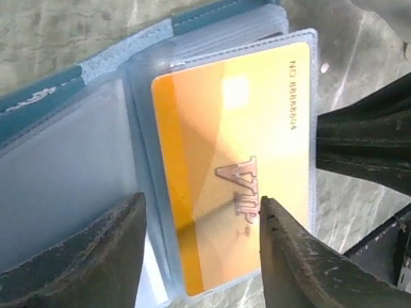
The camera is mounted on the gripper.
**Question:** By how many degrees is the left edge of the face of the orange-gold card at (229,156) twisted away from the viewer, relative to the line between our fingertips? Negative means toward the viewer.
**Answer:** -20

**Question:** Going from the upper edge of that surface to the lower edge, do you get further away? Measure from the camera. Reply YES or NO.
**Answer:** YES

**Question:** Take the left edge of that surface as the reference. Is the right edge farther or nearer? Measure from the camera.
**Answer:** Farther.

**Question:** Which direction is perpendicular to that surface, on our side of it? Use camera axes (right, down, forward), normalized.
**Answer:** [0.32, 0.37, -0.87]

